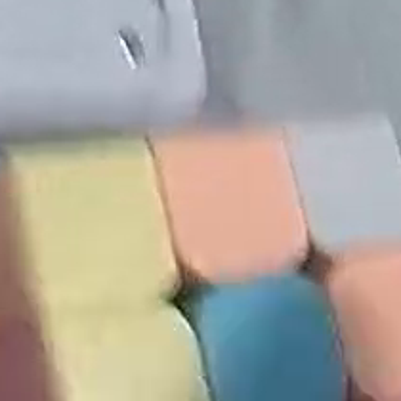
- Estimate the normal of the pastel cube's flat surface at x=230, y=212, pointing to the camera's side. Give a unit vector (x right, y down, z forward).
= (0.45, -0.24, -0.86)
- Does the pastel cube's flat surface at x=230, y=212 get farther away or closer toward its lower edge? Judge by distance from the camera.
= Closer.
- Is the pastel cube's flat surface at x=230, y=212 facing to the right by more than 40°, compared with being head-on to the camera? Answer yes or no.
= No.
